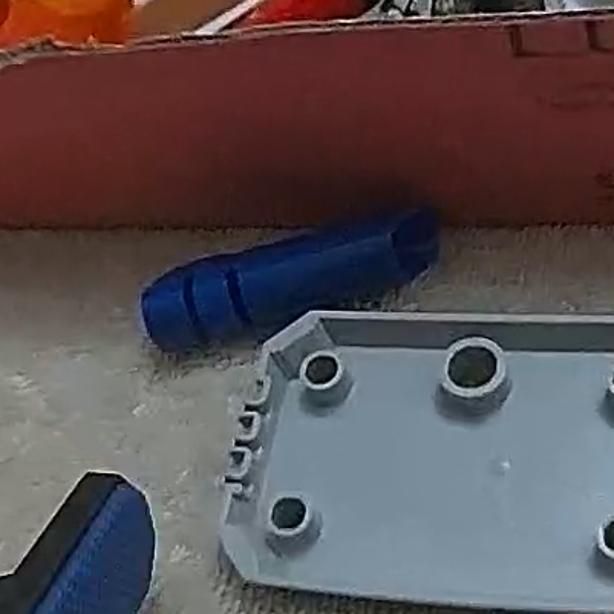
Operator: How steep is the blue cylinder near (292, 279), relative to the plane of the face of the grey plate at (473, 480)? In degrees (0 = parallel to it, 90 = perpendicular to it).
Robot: 2 degrees.
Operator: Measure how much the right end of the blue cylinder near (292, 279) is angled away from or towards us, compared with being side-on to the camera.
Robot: 8 degrees towards.
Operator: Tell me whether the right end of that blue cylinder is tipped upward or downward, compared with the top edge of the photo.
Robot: Up.
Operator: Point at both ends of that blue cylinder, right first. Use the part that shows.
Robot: (443, 235) and (141, 323)
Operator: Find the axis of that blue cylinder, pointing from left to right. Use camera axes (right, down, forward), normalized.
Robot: (0.95, -0.28, -0.13)
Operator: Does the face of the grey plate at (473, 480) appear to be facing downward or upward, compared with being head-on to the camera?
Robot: Up.
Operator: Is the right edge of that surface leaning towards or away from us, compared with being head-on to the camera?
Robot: Towards.
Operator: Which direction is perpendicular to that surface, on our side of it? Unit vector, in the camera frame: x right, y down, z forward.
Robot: (-0.30, -0.56, -0.77)
